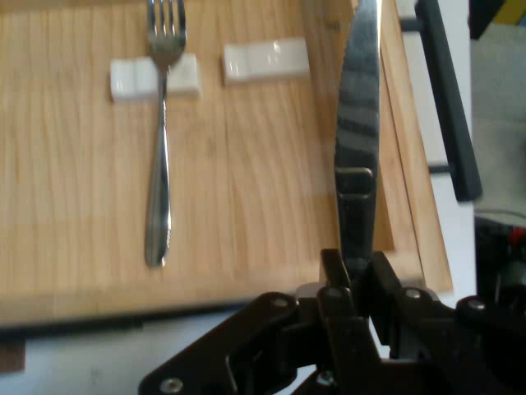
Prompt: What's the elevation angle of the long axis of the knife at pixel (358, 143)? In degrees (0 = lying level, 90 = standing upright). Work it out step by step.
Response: Ends: upper (361, 0); lower (356, 277)
Axis, lower to upper (right, down, forward): [-0.02, -0.98, -0.21]
Up: [0.01, -0.25, -0.97]
Result: 26°.

